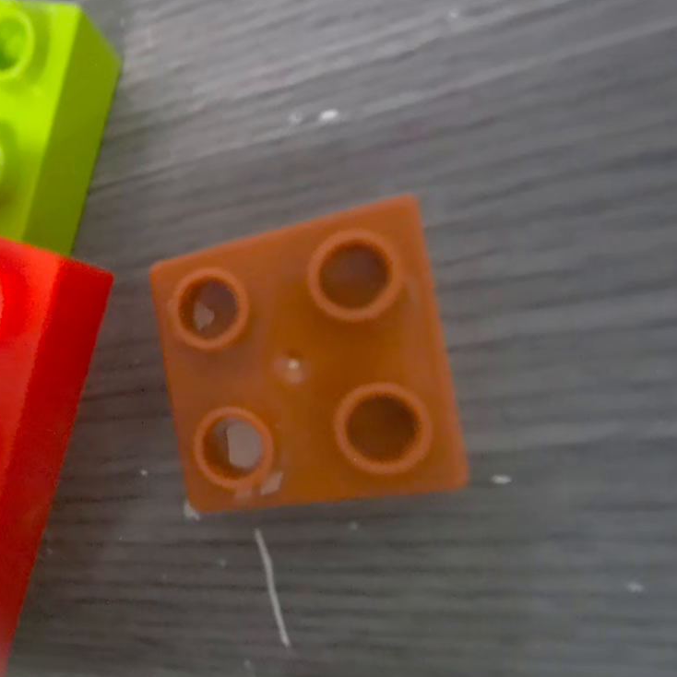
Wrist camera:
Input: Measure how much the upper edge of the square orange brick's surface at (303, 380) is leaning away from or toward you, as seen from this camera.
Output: 3 deg toward.
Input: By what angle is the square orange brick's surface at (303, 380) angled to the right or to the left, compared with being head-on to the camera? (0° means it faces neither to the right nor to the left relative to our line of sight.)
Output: 4 deg left.
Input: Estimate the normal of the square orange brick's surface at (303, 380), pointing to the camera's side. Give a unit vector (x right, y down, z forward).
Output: x=-0.03, y=0.00, z=-1.00
